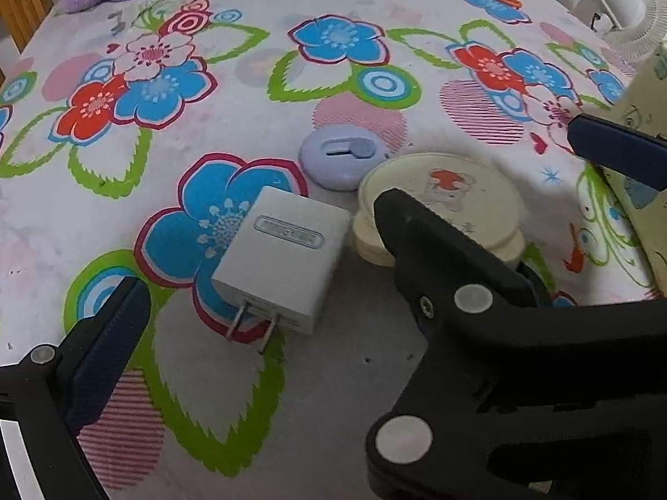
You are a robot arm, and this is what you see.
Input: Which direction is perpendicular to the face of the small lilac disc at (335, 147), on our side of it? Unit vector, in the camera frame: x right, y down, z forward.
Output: x=0.02, y=-0.40, z=-0.91
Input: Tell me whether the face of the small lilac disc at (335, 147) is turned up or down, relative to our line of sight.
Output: up
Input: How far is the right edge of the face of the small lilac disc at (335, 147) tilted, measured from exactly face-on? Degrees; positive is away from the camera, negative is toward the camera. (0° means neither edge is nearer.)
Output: 1
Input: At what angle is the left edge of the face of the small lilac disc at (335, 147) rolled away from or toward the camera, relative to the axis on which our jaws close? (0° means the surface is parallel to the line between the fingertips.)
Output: 7 degrees away from the camera
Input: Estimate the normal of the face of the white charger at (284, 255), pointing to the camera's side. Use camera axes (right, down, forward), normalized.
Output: x=0.07, y=-0.46, z=-0.89
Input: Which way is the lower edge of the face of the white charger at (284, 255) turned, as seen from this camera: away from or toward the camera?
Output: toward the camera
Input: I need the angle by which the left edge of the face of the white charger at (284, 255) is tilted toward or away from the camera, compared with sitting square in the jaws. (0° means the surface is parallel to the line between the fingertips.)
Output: 4 degrees away from the camera
